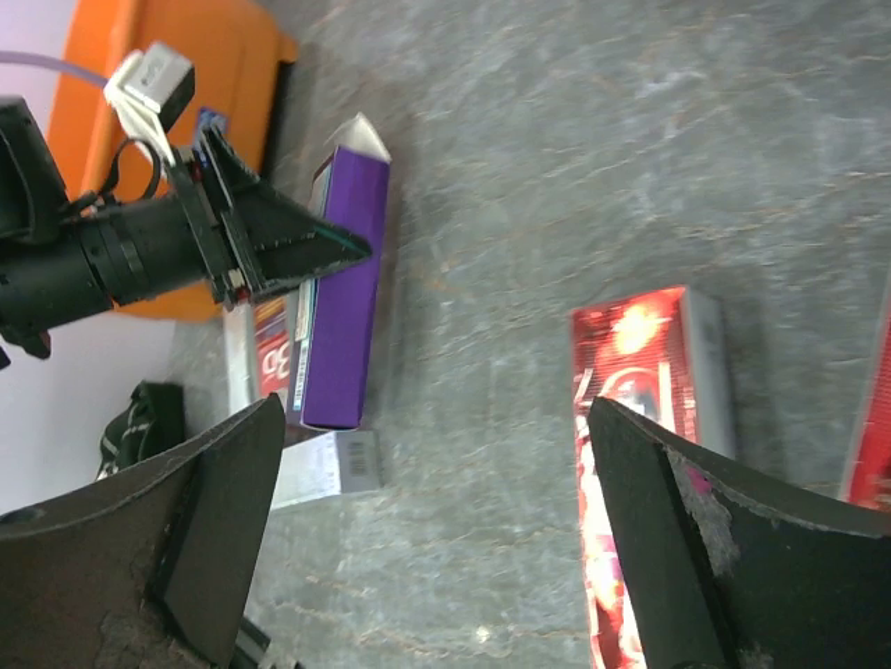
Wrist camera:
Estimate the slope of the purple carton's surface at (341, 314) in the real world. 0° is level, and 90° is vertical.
73 degrees
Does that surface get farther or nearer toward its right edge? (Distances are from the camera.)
farther
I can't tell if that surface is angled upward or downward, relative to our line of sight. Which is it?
up
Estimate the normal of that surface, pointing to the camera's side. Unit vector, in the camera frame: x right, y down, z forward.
x=0.50, y=-0.17, z=-0.85
